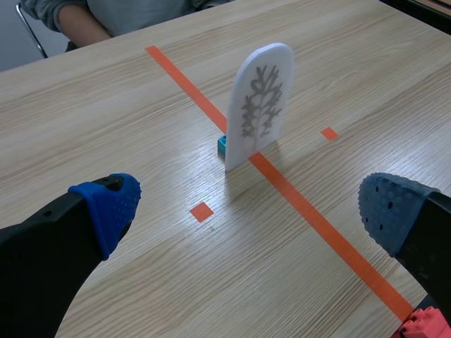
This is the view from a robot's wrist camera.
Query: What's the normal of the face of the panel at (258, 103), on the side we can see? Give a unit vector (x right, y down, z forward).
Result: [0.63, 0.63, -0.46]
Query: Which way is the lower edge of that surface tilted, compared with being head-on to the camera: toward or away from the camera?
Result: away
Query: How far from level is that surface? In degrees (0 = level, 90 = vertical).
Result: 87 degrees
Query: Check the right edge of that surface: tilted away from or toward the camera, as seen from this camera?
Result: away
